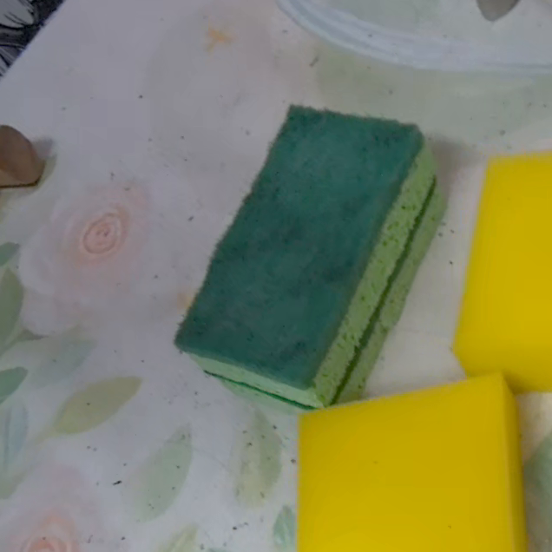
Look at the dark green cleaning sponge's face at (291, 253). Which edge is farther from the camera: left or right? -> left
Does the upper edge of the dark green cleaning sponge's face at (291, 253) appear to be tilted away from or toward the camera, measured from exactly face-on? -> away
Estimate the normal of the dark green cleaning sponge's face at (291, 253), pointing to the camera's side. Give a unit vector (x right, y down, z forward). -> (-0.52, -0.55, -0.65)
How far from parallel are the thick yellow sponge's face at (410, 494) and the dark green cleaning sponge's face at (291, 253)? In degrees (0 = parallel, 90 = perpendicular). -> 3 deg
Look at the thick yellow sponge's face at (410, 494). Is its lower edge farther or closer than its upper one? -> closer
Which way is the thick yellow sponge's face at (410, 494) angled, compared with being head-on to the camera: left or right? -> left
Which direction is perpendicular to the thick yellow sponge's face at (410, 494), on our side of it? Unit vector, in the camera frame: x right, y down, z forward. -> (-0.55, -0.56, -0.62)
